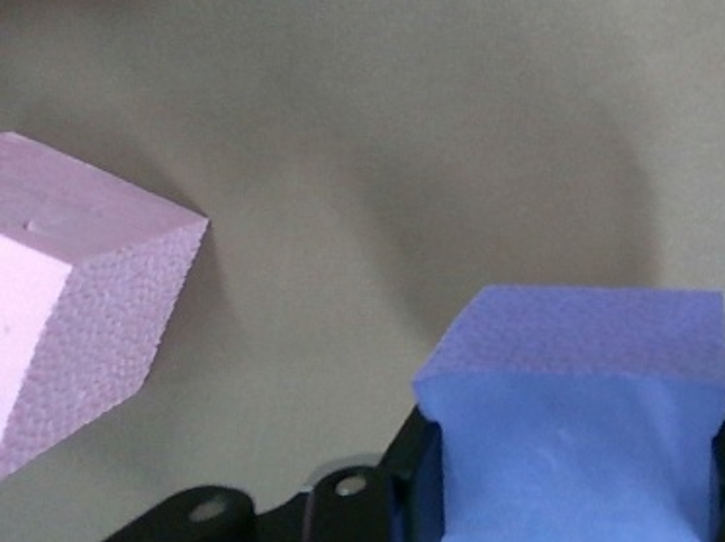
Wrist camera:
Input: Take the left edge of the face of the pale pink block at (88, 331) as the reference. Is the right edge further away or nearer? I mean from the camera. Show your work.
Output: Normal (right, down, forward): x=0.89, y=0.41, z=-0.20
Result: Further away
